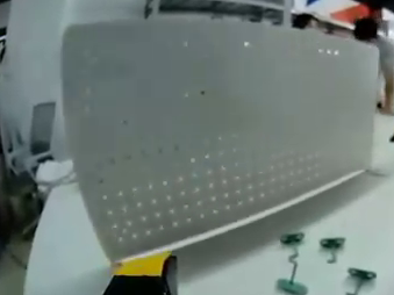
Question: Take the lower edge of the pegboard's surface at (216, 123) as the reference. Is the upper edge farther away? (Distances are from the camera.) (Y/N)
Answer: N

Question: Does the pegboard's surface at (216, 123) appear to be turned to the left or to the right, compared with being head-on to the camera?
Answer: right

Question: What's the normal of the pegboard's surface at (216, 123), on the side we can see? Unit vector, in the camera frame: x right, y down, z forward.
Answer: [0.33, 0.24, -0.91]

